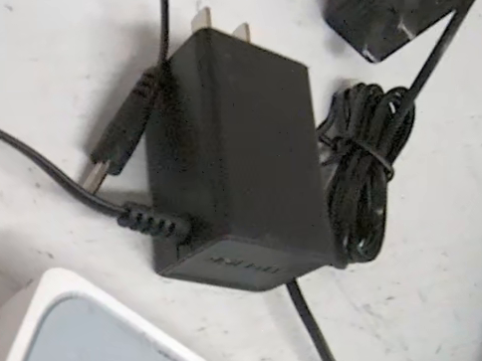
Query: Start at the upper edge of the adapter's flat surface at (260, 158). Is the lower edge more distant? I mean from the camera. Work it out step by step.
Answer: Normal (right, down, forward): (0.64, -0.40, -0.66)
Result: No.
